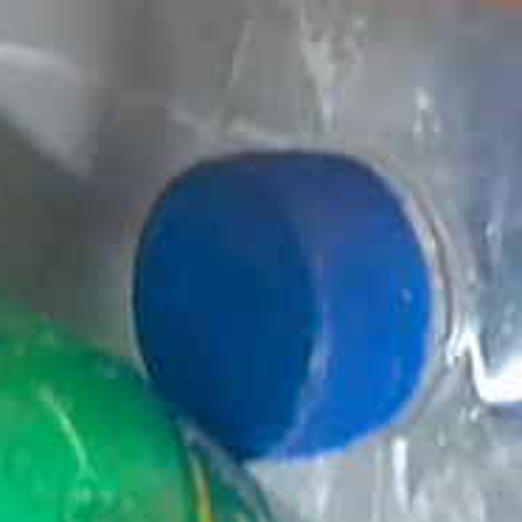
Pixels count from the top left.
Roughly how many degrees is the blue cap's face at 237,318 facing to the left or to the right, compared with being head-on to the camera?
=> Left by 43°.
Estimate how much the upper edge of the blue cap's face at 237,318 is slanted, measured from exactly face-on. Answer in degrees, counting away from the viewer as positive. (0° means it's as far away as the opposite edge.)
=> -4
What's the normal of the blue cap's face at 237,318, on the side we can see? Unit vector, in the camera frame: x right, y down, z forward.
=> (-0.68, 0.04, -0.74)
